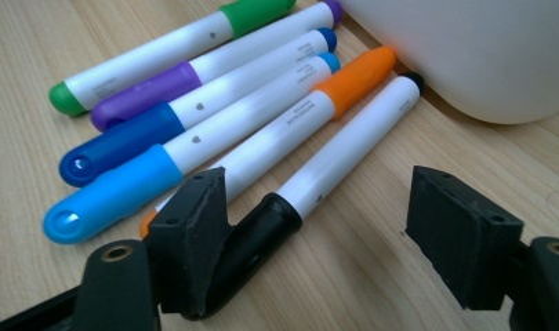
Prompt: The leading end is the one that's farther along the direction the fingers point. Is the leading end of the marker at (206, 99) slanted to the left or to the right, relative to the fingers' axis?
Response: to the right

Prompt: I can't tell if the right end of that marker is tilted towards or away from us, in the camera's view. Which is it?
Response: away from us

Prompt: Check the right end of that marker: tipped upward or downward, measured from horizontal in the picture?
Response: upward

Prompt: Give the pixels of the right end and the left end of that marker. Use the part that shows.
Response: (333, 33) and (61, 176)

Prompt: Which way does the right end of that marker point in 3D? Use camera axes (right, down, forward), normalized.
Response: [0.80, -0.53, 0.29]

